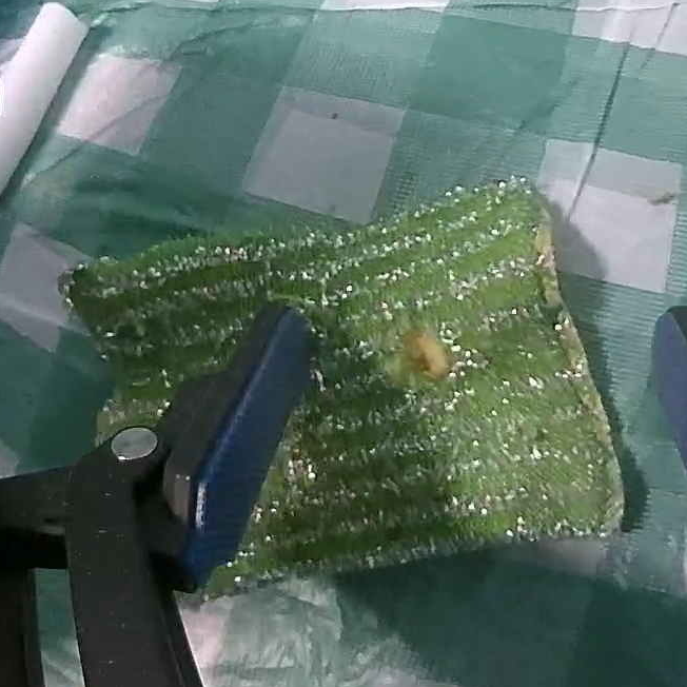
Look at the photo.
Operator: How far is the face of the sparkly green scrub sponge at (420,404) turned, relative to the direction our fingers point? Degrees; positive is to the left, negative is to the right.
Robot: 7
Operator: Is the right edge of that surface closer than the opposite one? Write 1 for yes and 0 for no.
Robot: 1
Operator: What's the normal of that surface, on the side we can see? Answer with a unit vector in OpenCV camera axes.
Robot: [-0.29, -0.13, -0.95]
